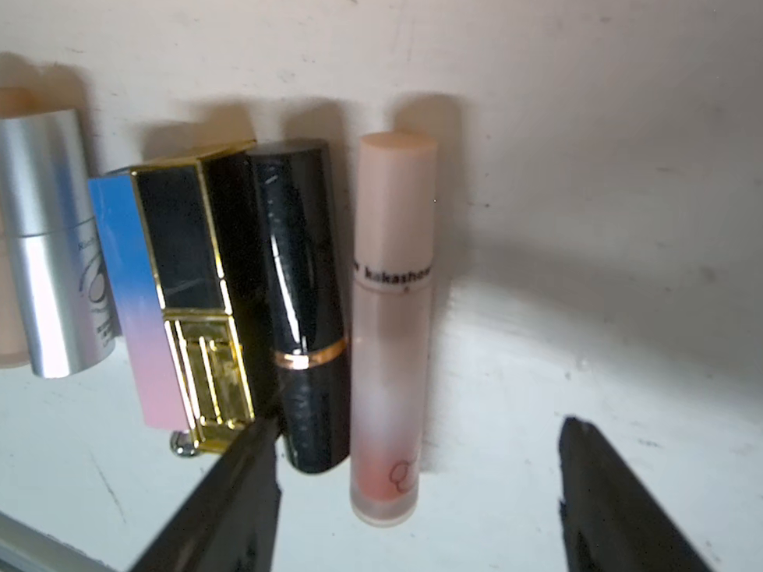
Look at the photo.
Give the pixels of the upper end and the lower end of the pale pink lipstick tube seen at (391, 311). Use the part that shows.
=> (398, 132) and (382, 525)
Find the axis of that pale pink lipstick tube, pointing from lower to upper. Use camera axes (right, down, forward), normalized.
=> [0.03, -0.88, -0.47]
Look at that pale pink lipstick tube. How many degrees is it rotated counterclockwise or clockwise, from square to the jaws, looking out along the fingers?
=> 3 deg CW
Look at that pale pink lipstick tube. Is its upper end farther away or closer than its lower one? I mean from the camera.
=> Closer
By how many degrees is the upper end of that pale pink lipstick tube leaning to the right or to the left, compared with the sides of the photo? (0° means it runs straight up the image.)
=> 2 deg right
